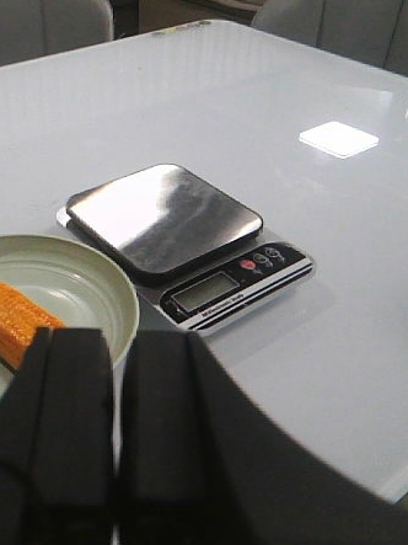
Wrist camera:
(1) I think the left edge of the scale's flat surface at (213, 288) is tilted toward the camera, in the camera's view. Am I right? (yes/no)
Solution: yes
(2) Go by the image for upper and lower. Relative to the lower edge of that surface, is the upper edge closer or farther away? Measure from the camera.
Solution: farther away
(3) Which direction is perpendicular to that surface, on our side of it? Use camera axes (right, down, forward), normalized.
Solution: x=0.15, y=-0.72, z=-0.67
